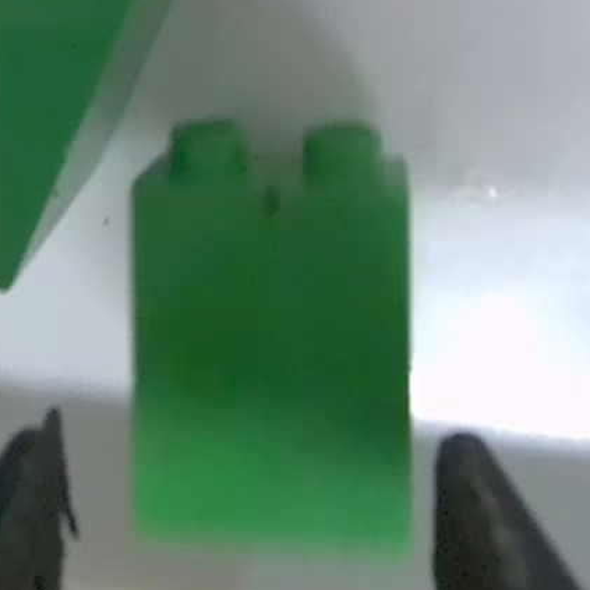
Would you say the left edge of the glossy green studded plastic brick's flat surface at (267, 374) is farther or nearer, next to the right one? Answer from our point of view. farther
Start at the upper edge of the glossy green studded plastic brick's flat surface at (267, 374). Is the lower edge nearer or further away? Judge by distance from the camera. further away
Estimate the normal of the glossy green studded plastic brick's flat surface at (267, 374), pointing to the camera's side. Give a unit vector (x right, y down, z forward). (-0.14, 0.44, -0.89)
